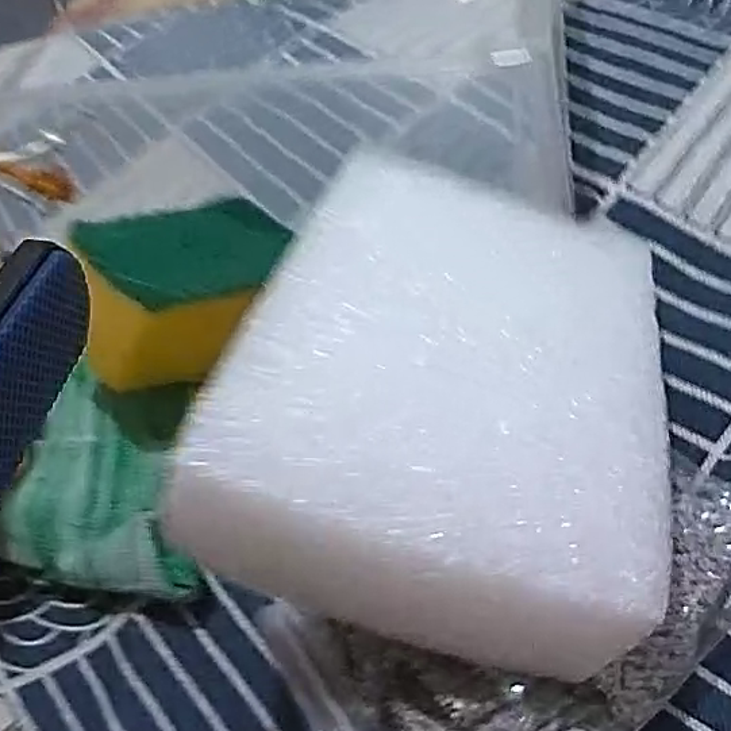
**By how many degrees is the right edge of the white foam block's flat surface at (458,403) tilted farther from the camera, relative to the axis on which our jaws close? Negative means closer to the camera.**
12

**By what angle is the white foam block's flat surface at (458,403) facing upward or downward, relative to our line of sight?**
41° up.

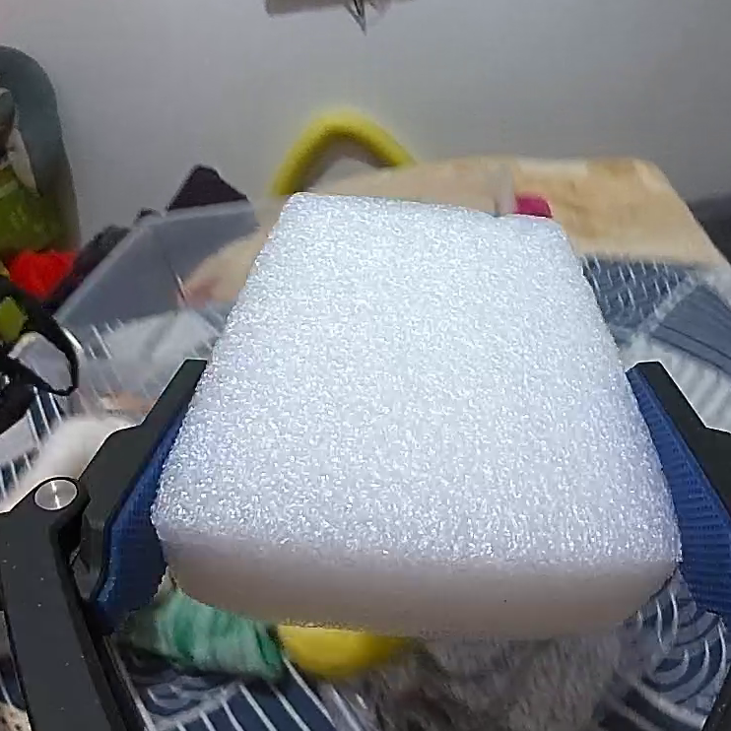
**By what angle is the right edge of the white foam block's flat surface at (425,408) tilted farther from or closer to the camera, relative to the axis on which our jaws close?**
4° farther.

